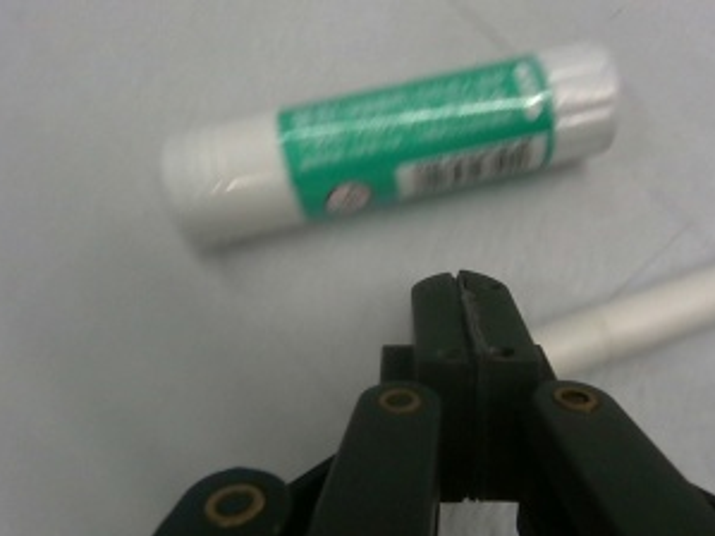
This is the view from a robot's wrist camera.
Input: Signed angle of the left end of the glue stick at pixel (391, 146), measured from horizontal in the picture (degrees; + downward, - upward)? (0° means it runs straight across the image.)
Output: 14
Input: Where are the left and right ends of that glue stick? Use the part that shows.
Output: (170, 201) and (619, 91)
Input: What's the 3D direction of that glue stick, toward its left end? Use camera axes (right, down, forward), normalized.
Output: (-0.97, 0.24, 0.08)
